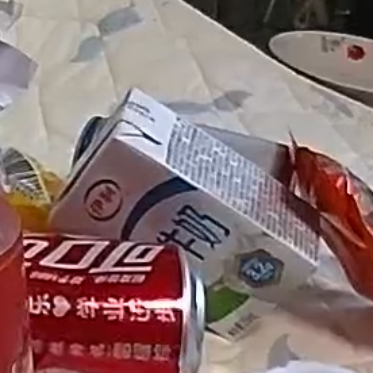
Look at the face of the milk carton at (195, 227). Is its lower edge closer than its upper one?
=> No.
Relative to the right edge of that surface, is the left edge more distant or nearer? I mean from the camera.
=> More distant.
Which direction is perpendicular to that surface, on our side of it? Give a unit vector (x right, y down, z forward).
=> [-0.12, 0.58, -0.81]
